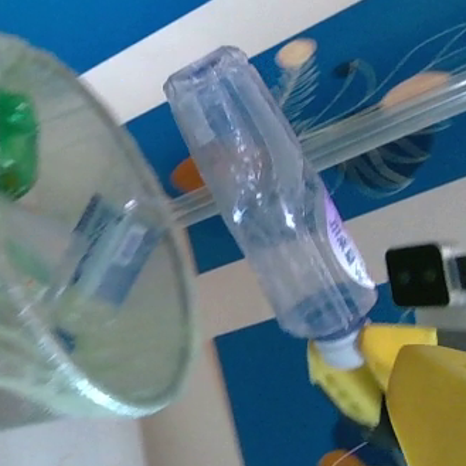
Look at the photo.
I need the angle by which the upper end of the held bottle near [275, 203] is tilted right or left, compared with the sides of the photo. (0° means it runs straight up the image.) Left by 26°.
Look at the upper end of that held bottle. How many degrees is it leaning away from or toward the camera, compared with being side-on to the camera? Toward the camera by 9°.
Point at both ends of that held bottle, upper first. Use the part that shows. [202, 57] and [356, 366]
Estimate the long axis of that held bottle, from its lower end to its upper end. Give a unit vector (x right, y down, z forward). [-0.42, -0.89, -0.15]
